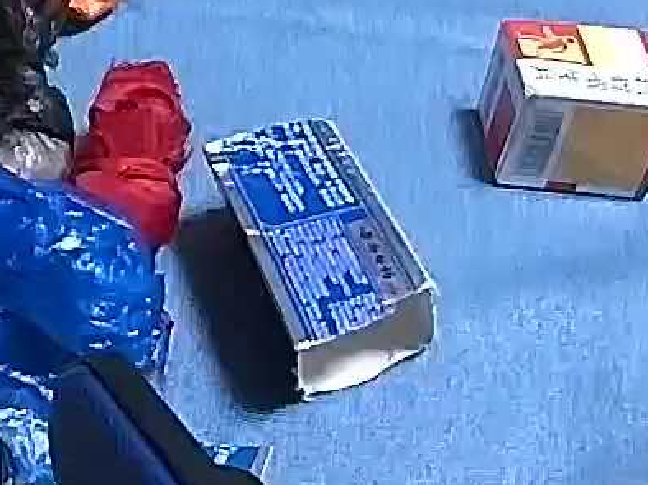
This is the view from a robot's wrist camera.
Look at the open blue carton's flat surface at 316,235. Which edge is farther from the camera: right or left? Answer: right
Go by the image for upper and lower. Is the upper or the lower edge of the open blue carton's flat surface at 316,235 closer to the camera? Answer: lower
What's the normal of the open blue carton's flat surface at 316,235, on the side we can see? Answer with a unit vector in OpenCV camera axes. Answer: (0.22, -0.67, -0.71)
